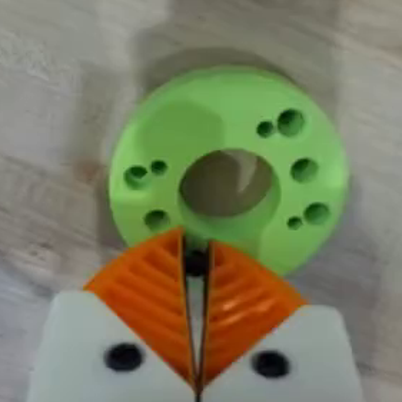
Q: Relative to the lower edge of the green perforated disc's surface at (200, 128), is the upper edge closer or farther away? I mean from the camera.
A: Closer
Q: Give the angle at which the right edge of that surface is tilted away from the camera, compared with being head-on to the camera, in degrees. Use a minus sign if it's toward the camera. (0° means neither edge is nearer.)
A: 3
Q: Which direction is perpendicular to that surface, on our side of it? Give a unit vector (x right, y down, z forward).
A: [0.05, 0.42, -0.91]
